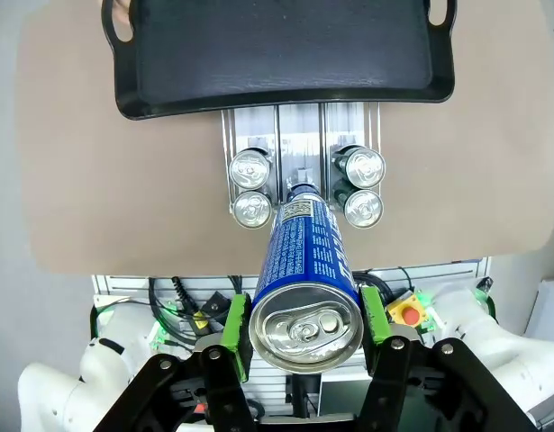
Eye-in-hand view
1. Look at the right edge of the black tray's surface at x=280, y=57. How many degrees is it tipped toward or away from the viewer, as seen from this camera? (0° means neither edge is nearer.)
away from the viewer by 1°
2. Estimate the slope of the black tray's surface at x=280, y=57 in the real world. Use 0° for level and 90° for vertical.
3°
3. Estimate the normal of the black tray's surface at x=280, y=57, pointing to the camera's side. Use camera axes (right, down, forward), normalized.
x=0.00, y=0.28, z=-0.96
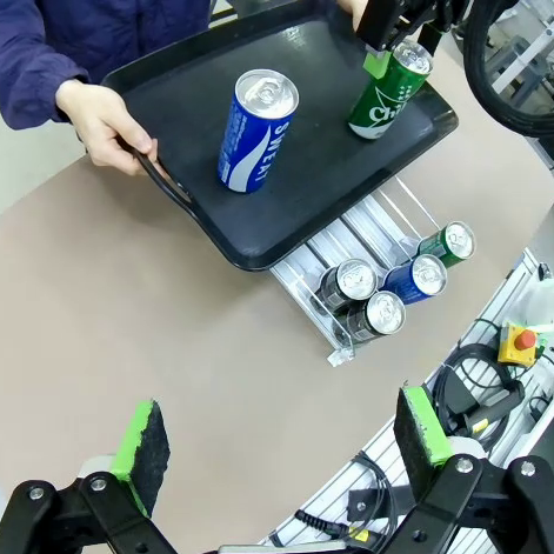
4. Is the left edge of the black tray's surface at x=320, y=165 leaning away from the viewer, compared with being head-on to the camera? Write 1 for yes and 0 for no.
0
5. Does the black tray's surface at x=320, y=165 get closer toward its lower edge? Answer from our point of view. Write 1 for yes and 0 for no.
1
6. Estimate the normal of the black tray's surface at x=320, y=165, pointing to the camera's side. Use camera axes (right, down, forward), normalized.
x=0.24, y=-0.23, z=-0.94
